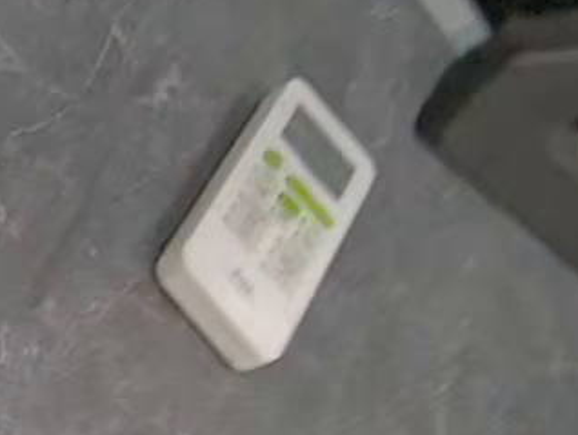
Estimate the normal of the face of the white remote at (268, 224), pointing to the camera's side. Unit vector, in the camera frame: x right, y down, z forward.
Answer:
x=0.74, y=-0.42, z=-0.52
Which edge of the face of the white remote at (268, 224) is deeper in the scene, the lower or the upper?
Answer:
the upper edge
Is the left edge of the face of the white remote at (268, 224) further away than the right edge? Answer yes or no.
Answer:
no
